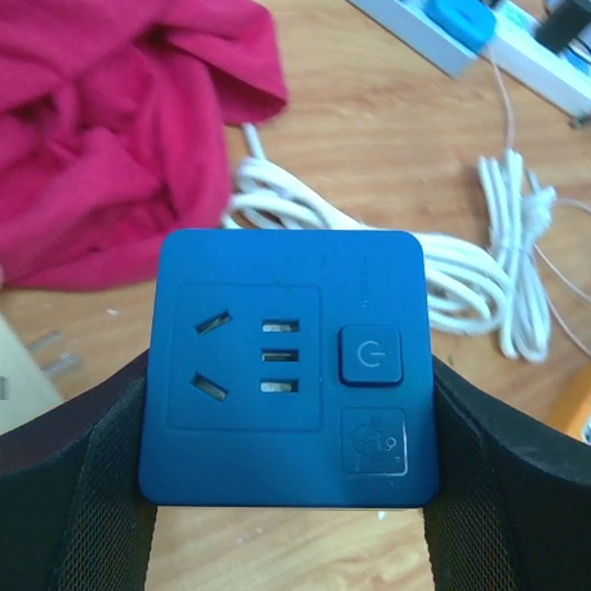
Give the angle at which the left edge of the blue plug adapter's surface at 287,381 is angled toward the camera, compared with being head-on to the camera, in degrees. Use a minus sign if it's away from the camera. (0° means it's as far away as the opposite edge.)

-1

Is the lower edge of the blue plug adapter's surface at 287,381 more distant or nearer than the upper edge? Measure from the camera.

Nearer

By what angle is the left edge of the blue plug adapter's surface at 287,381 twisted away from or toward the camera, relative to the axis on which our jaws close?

0°

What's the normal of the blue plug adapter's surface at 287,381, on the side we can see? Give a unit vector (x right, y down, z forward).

(-0.01, -0.37, -0.93)

